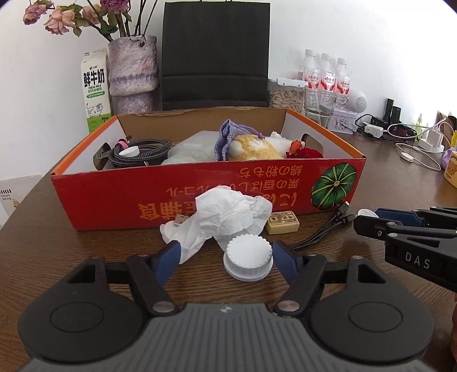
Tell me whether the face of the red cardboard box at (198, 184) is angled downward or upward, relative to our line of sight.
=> Down.
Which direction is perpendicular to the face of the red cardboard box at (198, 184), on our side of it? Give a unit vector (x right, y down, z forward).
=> x=0.17, y=0.57, z=-0.80
